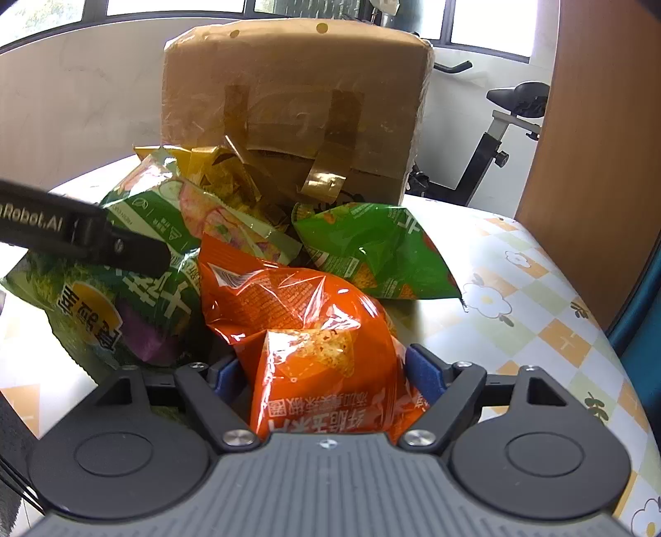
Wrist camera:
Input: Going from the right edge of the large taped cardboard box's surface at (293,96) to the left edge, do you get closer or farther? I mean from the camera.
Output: Farther
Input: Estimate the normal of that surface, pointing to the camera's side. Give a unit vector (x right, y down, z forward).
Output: x=-0.30, y=0.49, z=-0.82
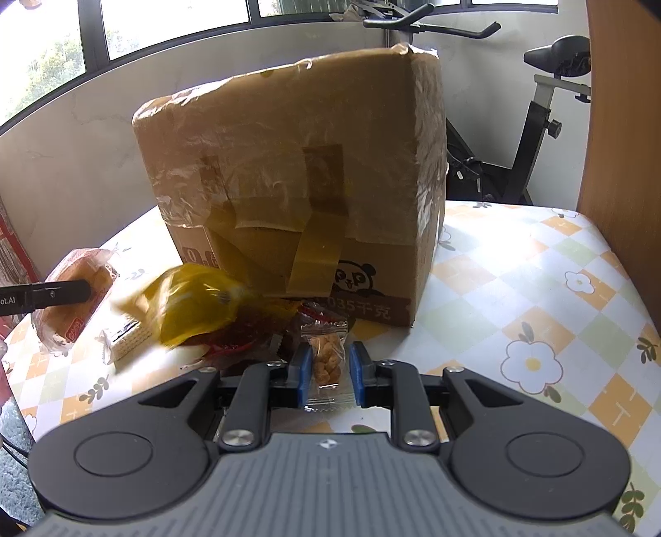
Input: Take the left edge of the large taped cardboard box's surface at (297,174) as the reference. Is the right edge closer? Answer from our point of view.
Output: Yes
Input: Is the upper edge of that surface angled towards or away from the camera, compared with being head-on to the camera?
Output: Towards
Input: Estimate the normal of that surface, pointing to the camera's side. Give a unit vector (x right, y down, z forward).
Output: x=-0.40, y=0.59, z=-0.70
